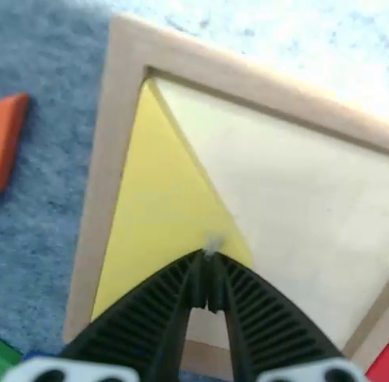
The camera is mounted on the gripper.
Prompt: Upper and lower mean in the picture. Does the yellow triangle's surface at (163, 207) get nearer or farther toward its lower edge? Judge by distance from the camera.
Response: Farther.

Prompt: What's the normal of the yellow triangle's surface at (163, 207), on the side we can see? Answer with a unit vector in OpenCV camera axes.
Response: [-0.06, 0.49, -0.87]

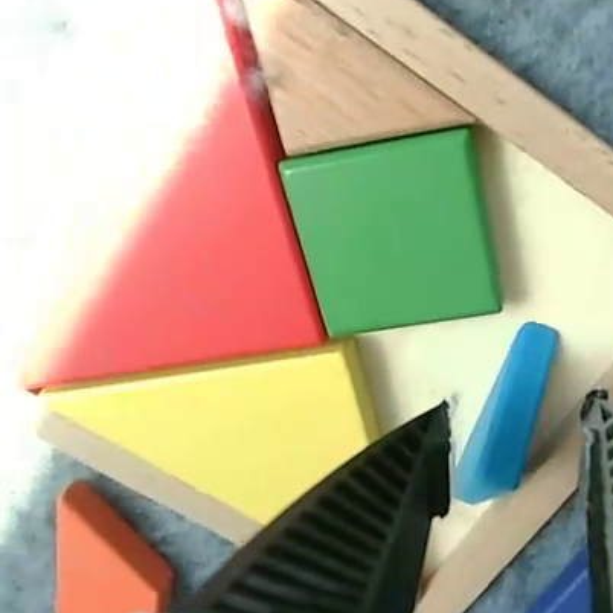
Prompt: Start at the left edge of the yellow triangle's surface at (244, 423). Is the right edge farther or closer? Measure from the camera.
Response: Closer.

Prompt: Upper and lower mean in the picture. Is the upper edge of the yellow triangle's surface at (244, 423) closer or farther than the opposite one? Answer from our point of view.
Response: Closer.

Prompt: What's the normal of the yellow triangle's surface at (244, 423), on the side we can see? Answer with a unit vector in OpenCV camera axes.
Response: [-0.29, 0.38, -0.88]

